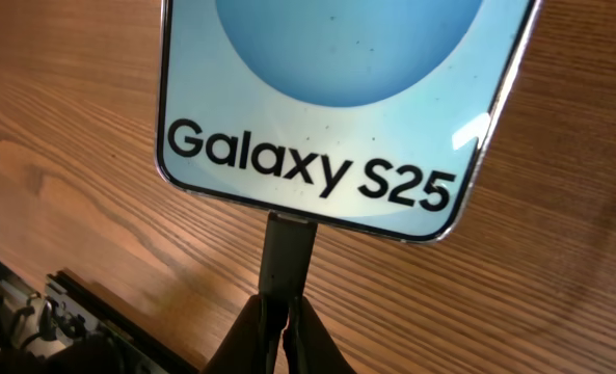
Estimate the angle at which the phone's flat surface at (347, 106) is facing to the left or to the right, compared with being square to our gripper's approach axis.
left by 9°
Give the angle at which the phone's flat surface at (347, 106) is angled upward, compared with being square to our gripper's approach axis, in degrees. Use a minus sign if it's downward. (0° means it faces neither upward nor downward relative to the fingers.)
8
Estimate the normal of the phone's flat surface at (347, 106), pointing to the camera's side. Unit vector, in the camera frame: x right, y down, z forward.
[-0.08, 0.29, -0.96]
